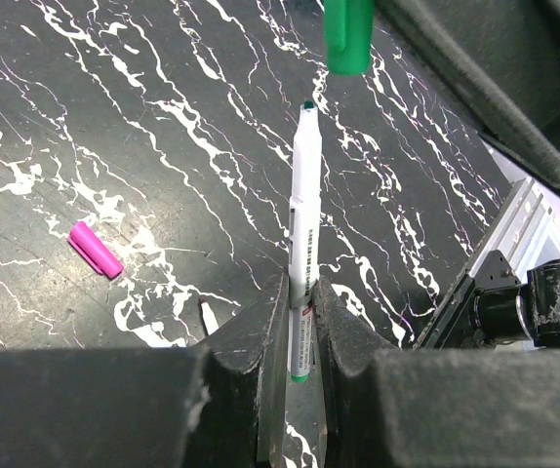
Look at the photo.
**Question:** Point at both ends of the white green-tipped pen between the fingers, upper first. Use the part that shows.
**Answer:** (x=309, y=101) and (x=298, y=381)

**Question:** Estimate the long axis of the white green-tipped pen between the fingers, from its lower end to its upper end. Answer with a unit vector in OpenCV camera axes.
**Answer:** x=0.00, y=-0.85, z=-0.52

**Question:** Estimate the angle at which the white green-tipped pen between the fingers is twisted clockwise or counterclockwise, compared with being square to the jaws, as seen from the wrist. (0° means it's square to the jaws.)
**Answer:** 2 degrees clockwise

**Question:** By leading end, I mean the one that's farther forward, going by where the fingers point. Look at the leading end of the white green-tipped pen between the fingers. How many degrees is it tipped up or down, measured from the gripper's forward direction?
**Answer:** 72 degrees up

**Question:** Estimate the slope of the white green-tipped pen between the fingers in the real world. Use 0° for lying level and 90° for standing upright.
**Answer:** 41 degrees

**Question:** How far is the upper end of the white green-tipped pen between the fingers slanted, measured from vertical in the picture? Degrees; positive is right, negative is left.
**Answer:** 2

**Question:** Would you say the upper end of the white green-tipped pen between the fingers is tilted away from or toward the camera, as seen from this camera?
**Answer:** toward

